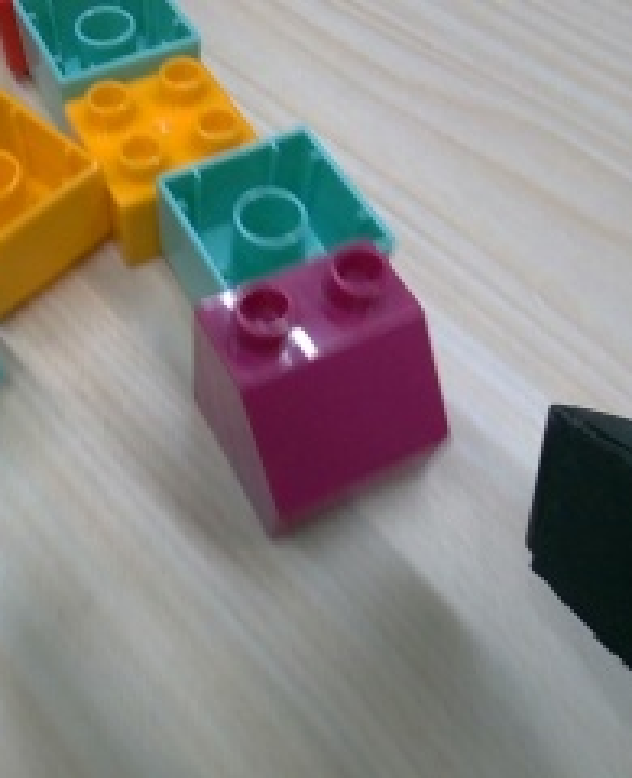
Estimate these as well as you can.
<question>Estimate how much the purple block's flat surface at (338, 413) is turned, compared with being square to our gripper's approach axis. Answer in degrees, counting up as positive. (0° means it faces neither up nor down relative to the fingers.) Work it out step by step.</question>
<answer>Normal (right, down, forward): x=0.38, y=0.29, z=-0.88
Fingers: x=-0.19, y=-0.31, z=0.93
Result: 1</answer>
